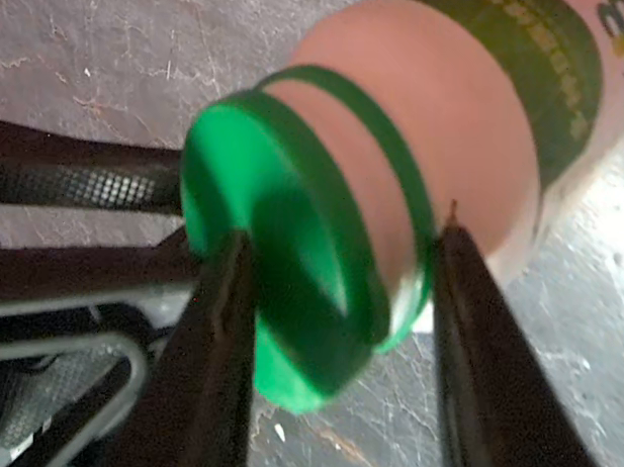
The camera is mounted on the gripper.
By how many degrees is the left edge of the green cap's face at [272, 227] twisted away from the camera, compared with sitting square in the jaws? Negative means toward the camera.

43

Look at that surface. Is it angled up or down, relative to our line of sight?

Down.

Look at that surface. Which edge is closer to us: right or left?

Right.

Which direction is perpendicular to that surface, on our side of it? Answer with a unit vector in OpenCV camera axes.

(-0.70, 0.31, -0.64)

